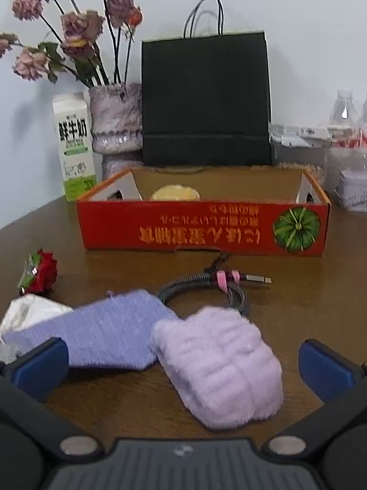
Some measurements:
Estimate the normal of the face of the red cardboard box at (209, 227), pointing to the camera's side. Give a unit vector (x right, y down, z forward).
[-0.18, 0.43, -0.88]
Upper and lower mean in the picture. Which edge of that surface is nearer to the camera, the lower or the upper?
upper
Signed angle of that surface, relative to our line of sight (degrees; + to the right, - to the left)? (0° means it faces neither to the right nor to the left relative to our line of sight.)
-7
